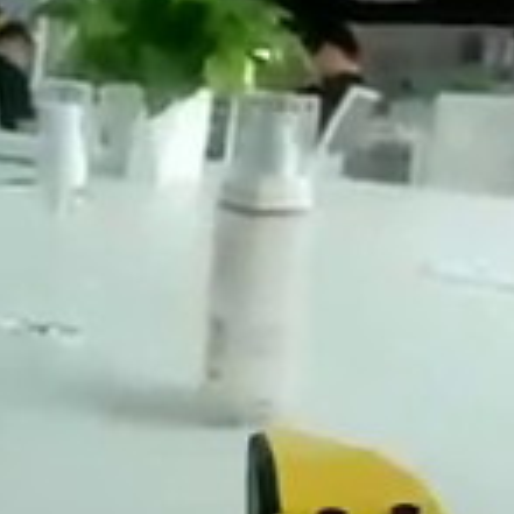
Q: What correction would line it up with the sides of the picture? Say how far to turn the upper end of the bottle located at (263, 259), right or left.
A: Turn it 5 degrees left
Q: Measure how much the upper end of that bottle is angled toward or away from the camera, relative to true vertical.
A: 2 degrees away
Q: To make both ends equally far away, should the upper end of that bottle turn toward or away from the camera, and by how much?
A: Turn it 11 degrees away from the camera
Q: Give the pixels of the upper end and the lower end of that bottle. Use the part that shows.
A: (276, 94) and (246, 423)
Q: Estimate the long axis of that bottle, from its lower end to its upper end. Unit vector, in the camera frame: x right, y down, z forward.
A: (0.08, -0.98, -0.18)
